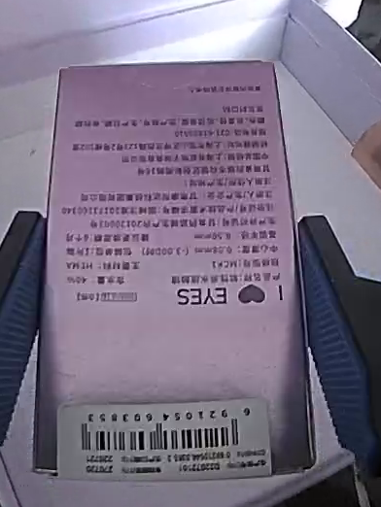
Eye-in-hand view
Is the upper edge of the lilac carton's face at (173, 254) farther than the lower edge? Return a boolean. True
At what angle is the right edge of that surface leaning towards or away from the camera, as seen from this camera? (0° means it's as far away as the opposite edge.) 1° away.
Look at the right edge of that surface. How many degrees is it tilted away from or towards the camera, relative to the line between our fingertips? 1° towards.
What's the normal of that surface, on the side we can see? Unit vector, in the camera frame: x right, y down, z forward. x=0.04, y=-0.30, z=-0.95
